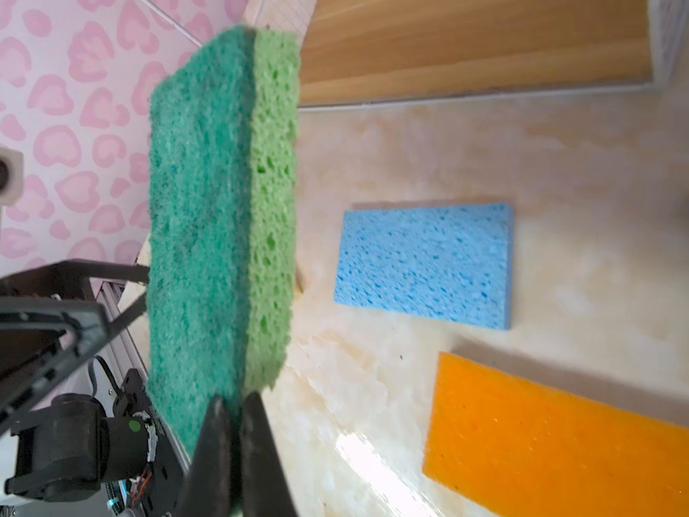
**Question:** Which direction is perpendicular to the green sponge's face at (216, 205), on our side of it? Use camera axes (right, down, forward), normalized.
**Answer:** [-0.67, 0.08, -0.73]

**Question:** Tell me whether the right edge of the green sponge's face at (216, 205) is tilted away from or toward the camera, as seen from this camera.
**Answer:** Toward.

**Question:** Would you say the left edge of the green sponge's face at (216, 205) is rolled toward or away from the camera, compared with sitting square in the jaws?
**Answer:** Away.

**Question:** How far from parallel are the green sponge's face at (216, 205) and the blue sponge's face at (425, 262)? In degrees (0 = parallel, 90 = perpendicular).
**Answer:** 19 degrees.

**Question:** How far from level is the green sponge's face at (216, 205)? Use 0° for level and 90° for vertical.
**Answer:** 19 degrees.

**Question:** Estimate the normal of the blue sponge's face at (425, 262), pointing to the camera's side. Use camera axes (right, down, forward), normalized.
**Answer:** [-0.52, -0.20, -0.83]

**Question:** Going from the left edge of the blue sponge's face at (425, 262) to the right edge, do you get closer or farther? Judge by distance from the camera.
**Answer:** Closer.

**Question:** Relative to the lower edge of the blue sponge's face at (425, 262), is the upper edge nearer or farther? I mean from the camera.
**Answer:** Farther.

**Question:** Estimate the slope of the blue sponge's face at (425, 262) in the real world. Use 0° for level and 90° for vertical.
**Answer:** 0 degrees.

